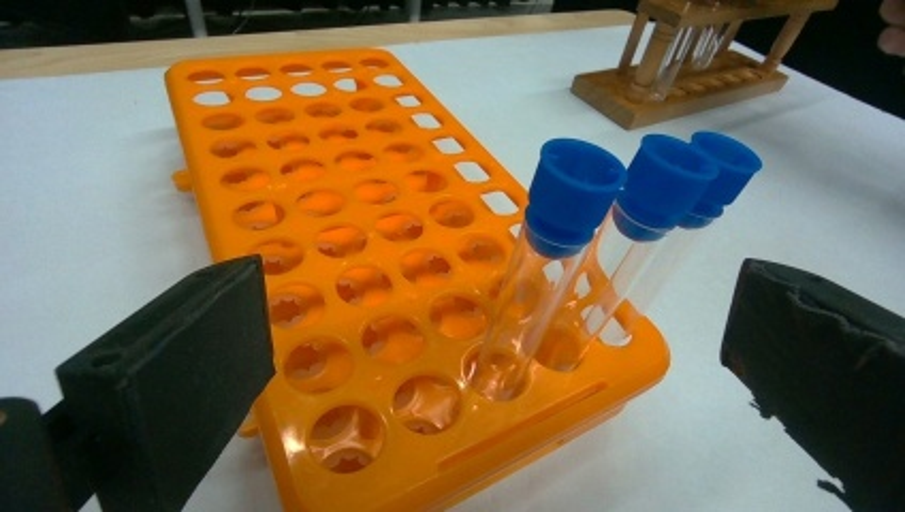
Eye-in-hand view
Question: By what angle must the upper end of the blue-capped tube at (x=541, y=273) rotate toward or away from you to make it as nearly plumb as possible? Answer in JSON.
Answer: {"turn": "away", "degrees": 4}

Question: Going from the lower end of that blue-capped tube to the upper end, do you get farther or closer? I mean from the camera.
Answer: closer

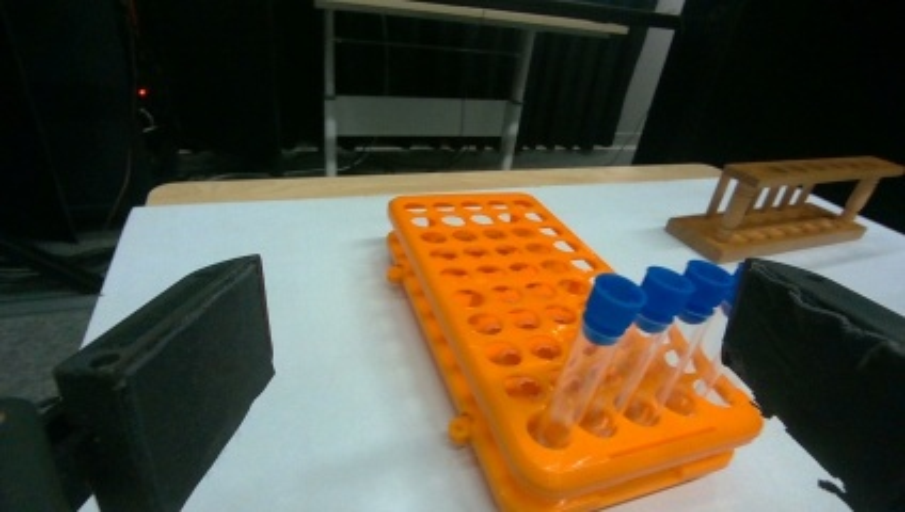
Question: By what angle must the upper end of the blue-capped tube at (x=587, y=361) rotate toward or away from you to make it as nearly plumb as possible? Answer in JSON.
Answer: {"turn": "away", "degrees": 8}

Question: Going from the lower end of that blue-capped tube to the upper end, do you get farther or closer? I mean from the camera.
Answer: closer

